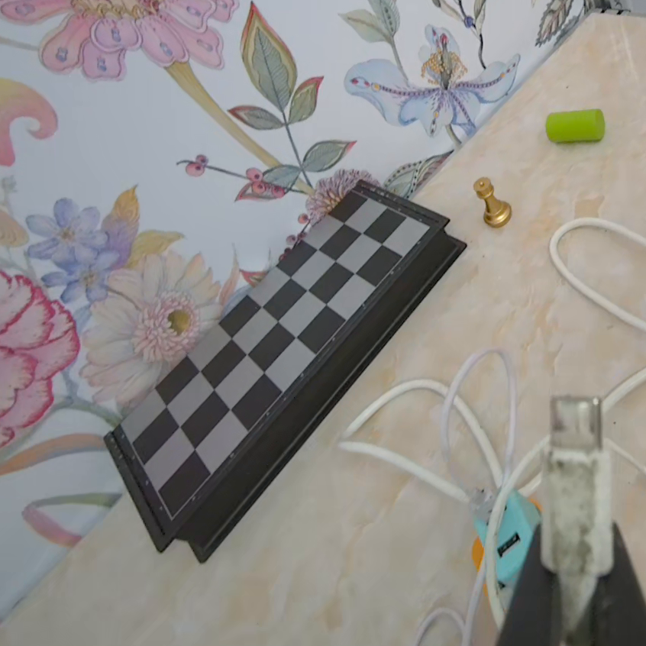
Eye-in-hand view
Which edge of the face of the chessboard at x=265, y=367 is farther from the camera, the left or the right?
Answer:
The left edge.
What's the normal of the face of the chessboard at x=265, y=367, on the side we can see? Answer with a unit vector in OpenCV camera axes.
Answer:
[-0.61, -0.54, -0.59]
